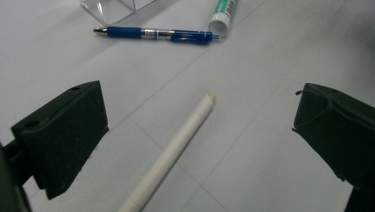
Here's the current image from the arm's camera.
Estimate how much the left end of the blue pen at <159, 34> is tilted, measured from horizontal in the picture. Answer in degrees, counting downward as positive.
-5
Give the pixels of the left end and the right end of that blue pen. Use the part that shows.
<94, 29> and <218, 39>
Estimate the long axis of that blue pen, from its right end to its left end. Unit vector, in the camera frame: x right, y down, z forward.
[-0.99, -0.05, -0.10]
